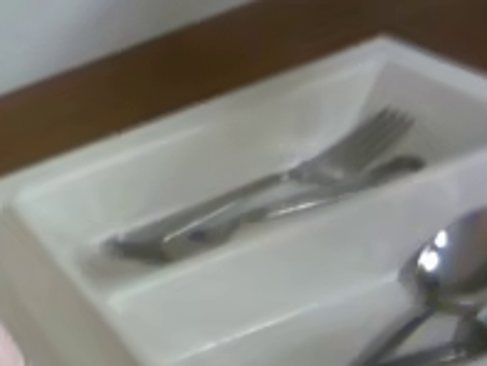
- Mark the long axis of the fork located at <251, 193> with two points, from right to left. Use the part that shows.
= <418, 127> and <107, 250>
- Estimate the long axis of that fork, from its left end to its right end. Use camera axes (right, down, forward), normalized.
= x=0.81, y=-0.36, z=0.46
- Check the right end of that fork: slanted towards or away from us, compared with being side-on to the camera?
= Away.
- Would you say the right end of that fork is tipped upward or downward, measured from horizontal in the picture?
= Up.
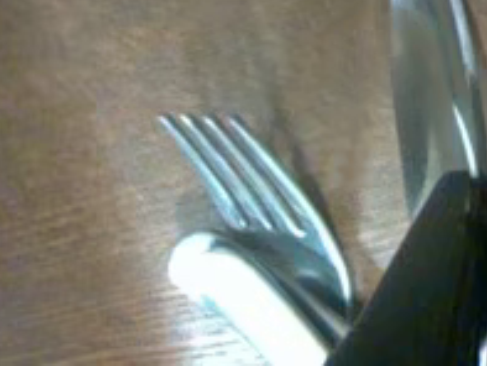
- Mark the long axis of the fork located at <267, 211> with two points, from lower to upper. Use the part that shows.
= <353, 324> and <184, 100>
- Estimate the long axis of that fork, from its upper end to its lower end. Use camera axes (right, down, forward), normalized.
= x=0.61, y=0.78, z=-0.15
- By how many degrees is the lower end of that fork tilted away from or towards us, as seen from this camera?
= Towards by 6°.
